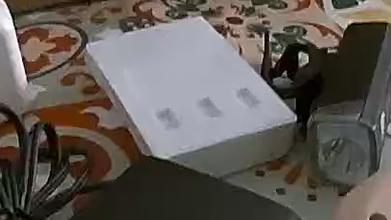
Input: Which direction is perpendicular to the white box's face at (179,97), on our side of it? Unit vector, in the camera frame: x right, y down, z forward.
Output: (0.00, -0.78, -0.62)
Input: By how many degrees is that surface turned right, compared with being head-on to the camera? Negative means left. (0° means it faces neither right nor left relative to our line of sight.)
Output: -2
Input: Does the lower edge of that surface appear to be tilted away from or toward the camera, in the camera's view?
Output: Toward
